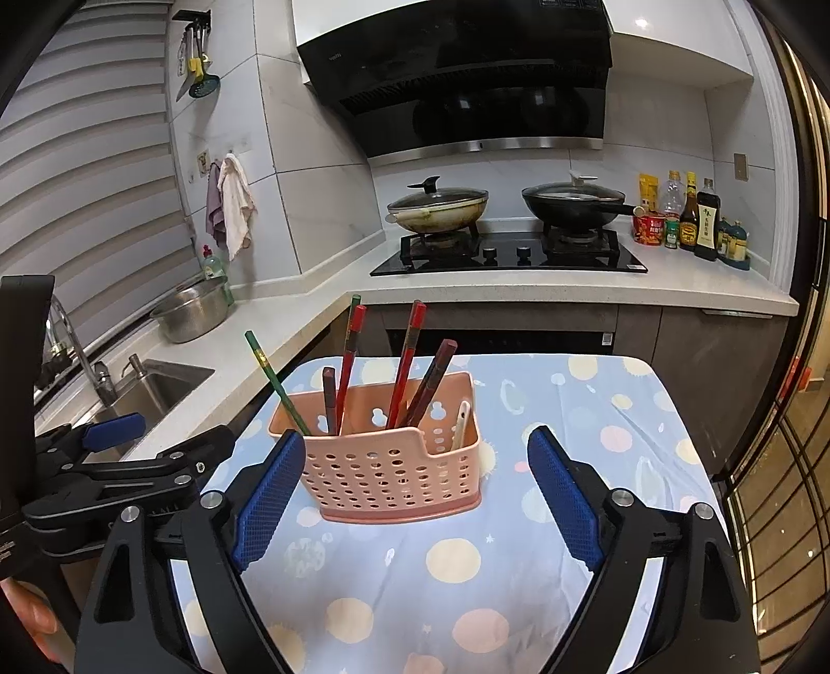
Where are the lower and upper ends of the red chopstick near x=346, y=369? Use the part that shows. x=335, y=434 and x=359, y=304
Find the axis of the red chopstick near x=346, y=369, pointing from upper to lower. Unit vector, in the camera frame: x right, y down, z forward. (-0.26, 0.90, 0.34)
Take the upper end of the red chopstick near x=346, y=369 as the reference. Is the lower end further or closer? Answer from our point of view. further
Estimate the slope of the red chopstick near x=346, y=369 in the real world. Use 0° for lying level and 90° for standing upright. 65 degrees
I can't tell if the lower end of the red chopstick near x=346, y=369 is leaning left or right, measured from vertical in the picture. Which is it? left
